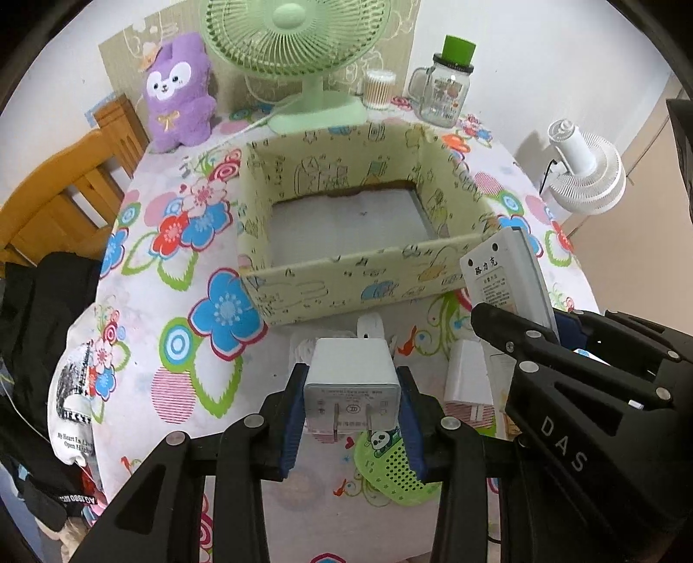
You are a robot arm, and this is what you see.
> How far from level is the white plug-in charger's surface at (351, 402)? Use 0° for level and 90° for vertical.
39 degrees
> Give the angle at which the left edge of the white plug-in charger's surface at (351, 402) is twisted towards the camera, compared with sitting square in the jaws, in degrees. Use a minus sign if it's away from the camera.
-2
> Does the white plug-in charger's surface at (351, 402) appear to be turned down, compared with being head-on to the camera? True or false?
true
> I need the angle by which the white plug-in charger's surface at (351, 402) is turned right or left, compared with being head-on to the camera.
left by 1 degree
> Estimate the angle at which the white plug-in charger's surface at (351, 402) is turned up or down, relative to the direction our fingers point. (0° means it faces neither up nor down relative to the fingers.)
down by 1 degree
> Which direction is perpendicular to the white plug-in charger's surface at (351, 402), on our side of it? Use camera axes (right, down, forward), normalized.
x=-0.03, y=0.21, z=-0.98
